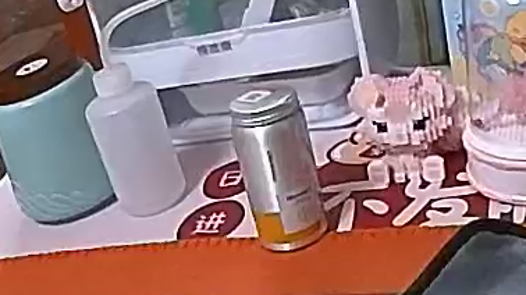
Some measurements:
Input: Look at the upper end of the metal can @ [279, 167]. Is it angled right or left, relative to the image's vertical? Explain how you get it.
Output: Ends: upper [261, 87]; lower [298, 248]
Result: Left
